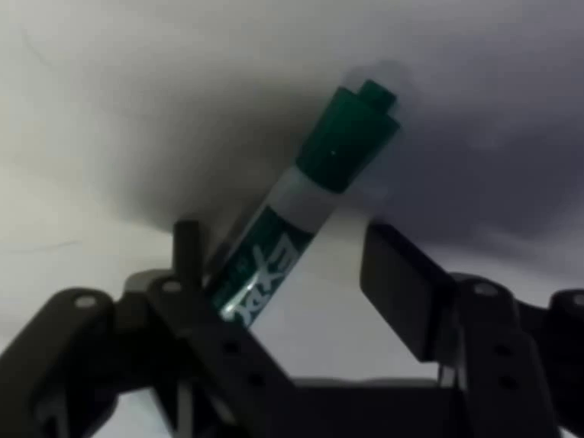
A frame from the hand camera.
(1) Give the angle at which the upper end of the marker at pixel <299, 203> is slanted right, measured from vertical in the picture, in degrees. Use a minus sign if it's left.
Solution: 35
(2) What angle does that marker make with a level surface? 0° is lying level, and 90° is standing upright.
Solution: 3°
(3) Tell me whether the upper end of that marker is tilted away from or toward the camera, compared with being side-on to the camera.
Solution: toward
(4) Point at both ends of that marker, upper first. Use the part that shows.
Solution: <381, 86> and <220, 315>
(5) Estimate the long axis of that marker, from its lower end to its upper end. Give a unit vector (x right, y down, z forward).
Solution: (0.55, -0.80, -0.24)
